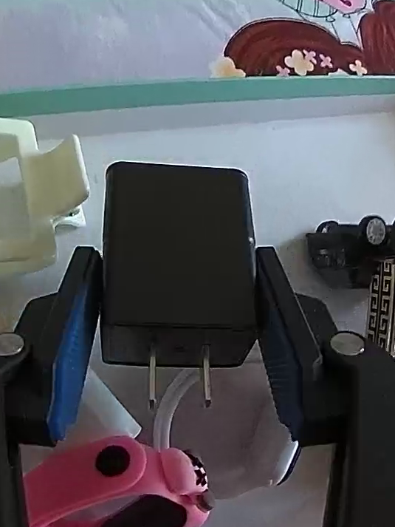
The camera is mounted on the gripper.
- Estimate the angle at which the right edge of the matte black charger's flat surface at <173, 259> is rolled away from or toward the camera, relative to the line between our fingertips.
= 5° away
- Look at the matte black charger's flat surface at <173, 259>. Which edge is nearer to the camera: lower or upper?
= lower
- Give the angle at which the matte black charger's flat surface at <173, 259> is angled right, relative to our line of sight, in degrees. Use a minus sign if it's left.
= 7
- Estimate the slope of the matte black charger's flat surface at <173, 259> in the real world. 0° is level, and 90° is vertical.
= 11°
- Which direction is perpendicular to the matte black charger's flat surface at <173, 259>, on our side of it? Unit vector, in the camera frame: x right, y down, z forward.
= (0.16, -0.39, -0.91)
